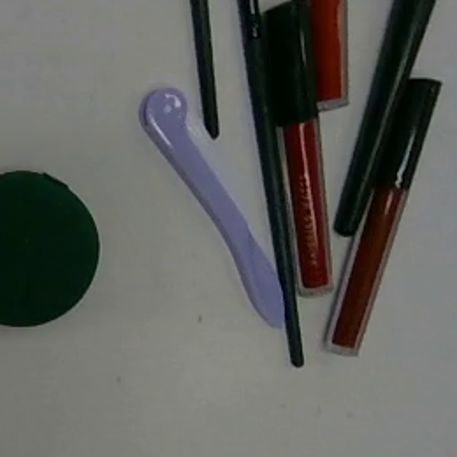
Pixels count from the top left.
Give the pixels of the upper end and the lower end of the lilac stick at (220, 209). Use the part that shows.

(150, 92) and (287, 324)

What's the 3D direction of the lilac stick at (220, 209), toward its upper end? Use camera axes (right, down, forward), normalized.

x=-0.46, y=-0.77, z=-0.44

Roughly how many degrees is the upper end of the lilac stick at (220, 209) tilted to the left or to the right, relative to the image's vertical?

Left by 31 degrees.

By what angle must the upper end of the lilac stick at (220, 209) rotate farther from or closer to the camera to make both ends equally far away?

Turn it farther from the camera by 25 degrees.

